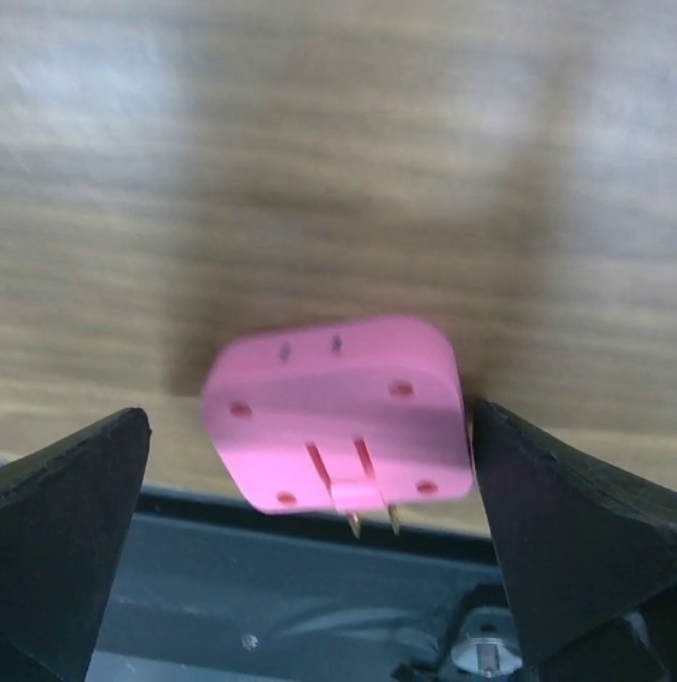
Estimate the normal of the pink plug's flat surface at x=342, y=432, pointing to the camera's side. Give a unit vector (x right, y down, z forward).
x=-0.06, y=0.62, z=-0.78
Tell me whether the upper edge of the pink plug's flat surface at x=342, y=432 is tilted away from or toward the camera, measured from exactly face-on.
Toward the camera.
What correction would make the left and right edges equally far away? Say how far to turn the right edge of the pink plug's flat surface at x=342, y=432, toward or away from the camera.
Turn it 5° away from the camera.
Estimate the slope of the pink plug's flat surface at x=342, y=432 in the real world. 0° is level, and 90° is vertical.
2°.
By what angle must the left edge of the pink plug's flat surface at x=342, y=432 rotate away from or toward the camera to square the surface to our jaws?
Turn it 4° toward the camera.
